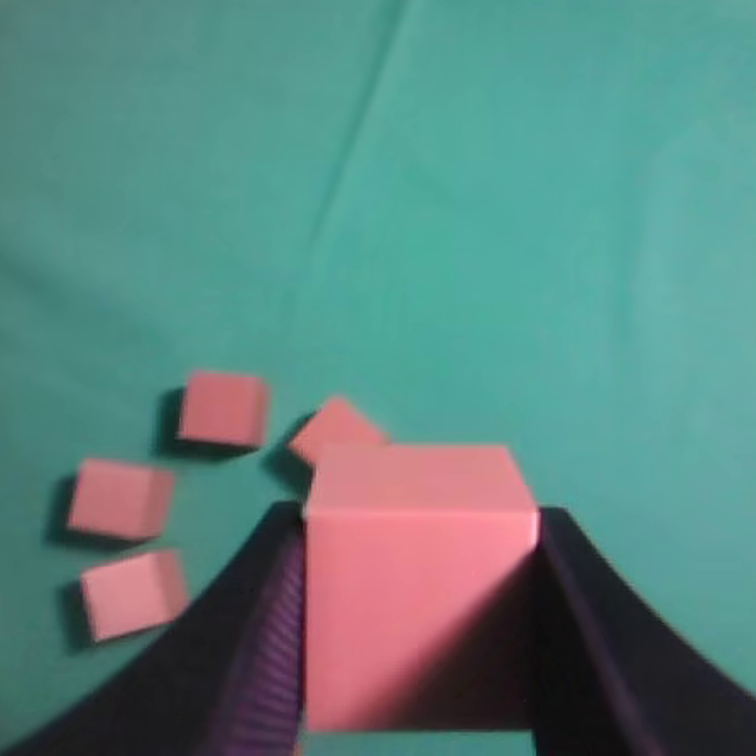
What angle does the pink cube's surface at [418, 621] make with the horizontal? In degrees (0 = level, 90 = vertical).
23 degrees
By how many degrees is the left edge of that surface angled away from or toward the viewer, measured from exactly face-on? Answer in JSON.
{"direction": "toward", "degrees": 5}
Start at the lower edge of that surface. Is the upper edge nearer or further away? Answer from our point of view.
nearer
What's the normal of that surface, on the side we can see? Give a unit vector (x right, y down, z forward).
x=0.03, y=0.20, z=-0.98
